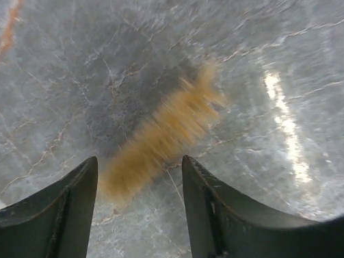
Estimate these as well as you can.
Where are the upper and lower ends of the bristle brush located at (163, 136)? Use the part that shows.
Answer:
(223, 73) and (104, 198)
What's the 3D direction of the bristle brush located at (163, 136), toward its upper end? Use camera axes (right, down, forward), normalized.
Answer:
[0.67, -0.71, -0.24]
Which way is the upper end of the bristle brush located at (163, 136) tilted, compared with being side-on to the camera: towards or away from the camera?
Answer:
Towards the camera.
